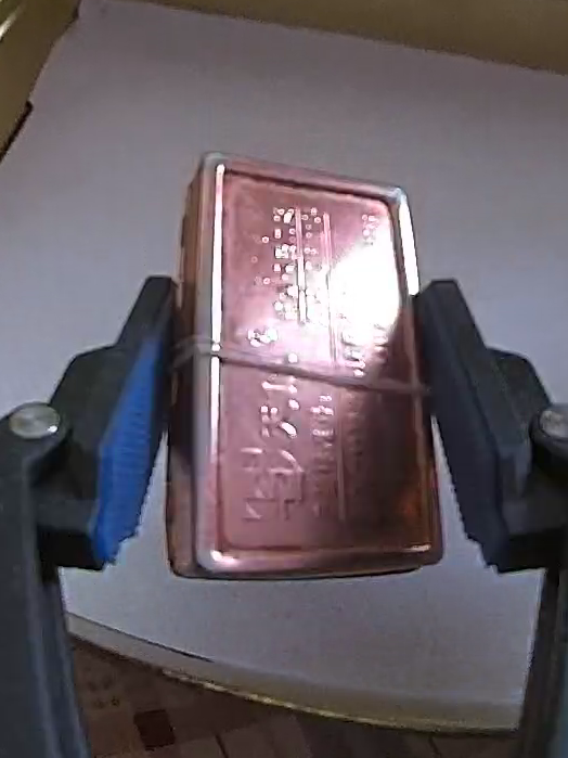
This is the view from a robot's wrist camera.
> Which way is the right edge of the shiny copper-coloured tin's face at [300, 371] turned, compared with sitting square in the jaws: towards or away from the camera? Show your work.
Normal (right, down, forward): (0.34, -0.26, -0.90)
Line between the fingertips: (1.00, 0.01, -0.01)
Result: away
